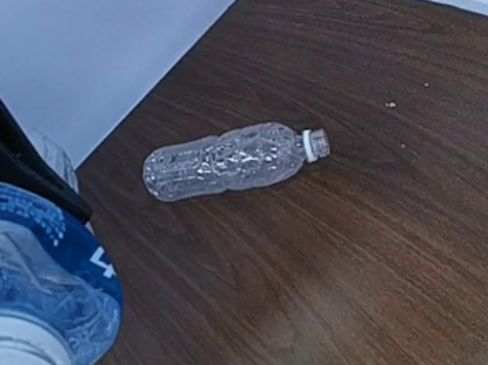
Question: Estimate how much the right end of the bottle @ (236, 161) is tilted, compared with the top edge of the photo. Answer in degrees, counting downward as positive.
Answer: -11

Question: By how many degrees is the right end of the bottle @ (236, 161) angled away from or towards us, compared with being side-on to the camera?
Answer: 19 degrees towards

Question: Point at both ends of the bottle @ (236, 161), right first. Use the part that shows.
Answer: (328, 142) and (144, 179)

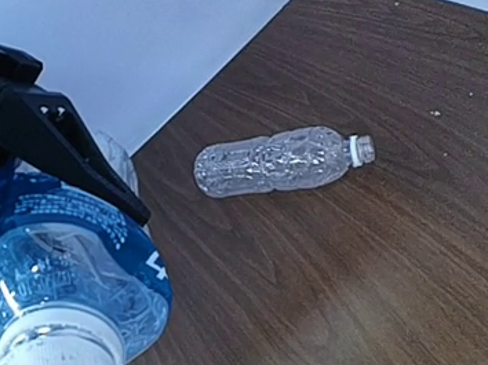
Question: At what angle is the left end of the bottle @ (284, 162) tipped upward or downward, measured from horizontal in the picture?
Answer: 10 degrees down

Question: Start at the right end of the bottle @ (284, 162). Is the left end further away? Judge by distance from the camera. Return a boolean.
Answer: true

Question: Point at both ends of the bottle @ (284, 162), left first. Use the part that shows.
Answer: (194, 177) and (373, 145)

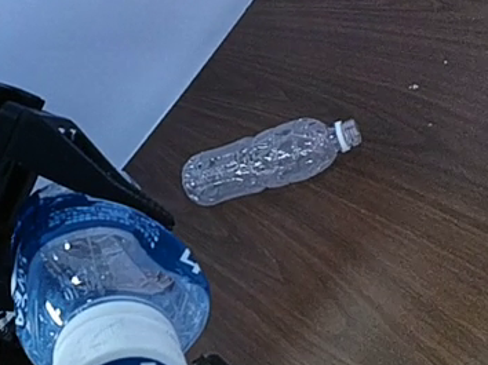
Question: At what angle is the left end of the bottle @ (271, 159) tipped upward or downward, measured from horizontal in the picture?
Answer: 17 degrees down

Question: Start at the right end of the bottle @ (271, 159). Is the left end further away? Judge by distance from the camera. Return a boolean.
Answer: true

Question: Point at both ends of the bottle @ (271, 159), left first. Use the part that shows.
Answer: (182, 185) and (359, 131)

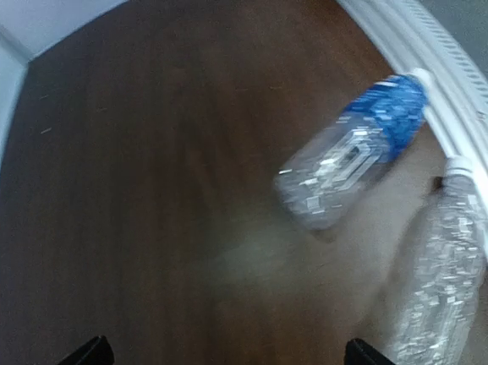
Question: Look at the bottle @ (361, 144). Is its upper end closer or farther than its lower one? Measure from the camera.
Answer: farther

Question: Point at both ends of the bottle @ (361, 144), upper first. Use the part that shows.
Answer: (426, 70) and (293, 214)

